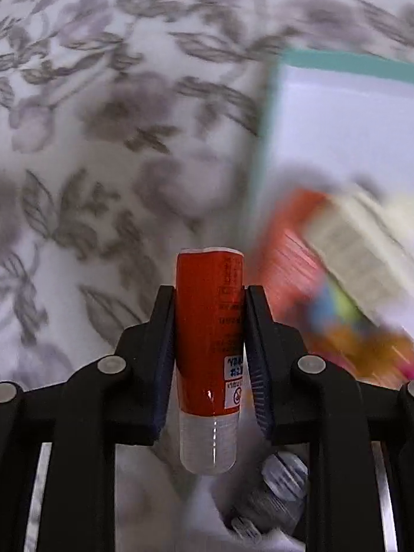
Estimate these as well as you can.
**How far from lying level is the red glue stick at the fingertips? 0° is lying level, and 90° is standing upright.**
11°.

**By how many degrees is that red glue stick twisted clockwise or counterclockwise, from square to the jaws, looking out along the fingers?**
CCW by 1°.

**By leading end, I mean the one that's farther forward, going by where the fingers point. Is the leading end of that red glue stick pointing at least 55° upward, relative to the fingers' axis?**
Yes.

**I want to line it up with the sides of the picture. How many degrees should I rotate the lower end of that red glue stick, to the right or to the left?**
Turn it left by 1°.

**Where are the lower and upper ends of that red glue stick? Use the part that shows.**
(209, 474) and (206, 248)

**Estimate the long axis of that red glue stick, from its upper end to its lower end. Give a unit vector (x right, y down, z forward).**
x=0.01, y=1.00, z=0.04

